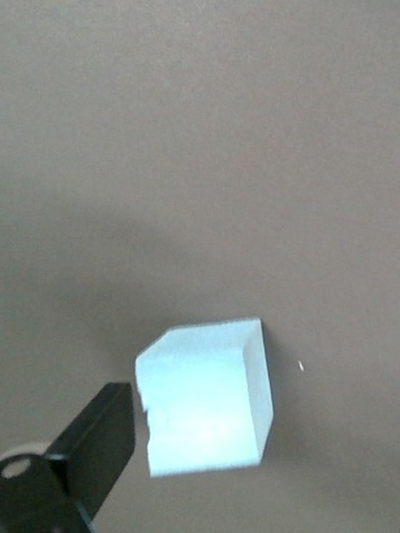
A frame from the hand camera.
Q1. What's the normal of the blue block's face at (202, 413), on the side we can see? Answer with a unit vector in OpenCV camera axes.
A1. (-0.20, 0.12, -0.97)

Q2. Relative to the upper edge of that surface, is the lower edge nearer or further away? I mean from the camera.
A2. Further away

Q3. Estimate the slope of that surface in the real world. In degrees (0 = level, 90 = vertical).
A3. 2°

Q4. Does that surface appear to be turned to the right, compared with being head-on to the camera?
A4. No

